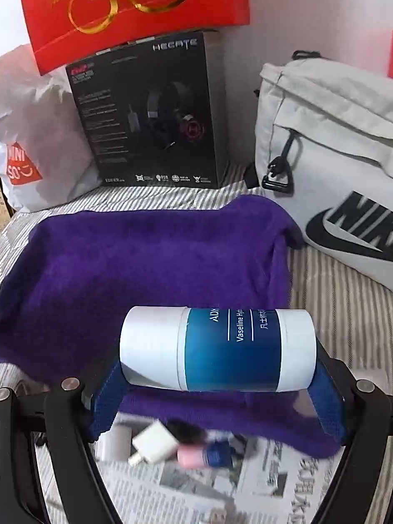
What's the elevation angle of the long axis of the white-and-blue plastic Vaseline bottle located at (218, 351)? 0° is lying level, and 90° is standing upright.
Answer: 6 degrees
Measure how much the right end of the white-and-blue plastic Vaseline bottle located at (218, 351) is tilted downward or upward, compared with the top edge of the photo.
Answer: Down by 3 degrees
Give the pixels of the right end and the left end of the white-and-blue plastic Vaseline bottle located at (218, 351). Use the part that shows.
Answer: (317, 352) and (120, 341)
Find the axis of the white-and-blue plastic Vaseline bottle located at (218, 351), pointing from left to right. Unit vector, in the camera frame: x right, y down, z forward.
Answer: [0.99, 0.06, -0.09]
